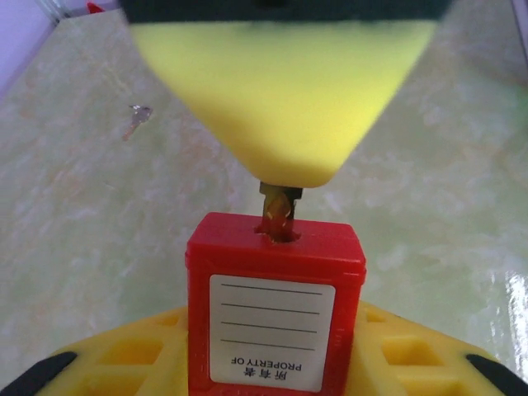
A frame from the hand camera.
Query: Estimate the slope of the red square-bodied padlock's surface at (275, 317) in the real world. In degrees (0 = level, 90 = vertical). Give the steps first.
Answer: Normal (right, down, forward): (-0.07, 0.25, -0.97)
Up: (-0.27, -0.48, -0.83)
Result: 45 degrees
